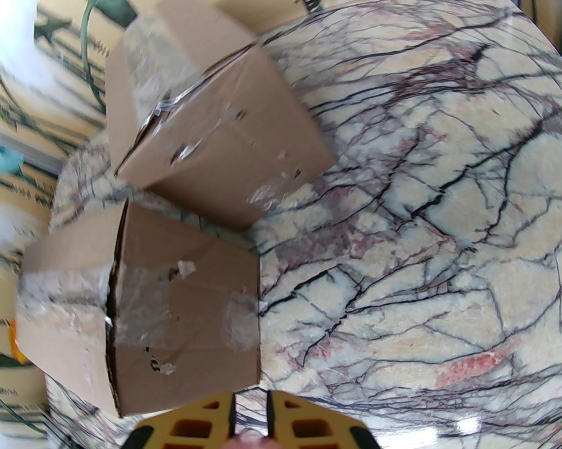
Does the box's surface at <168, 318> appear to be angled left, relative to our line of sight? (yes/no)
no

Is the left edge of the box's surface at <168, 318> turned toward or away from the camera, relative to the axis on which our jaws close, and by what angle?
60 deg toward

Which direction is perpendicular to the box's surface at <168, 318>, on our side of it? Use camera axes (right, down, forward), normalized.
[0.90, -0.15, -0.40]

